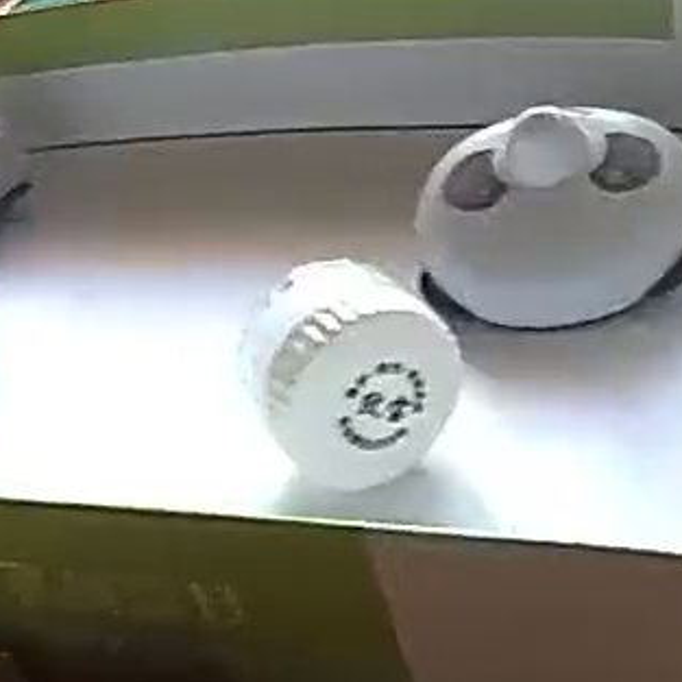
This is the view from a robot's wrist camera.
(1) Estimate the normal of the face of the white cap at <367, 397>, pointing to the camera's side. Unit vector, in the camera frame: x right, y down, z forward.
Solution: x=0.42, y=0.39, z=-0.82
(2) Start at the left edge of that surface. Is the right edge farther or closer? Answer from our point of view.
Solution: Farther.
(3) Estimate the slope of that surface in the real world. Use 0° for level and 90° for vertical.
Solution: 87 deg.
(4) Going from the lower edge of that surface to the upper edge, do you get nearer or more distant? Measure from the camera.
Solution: Nearer.
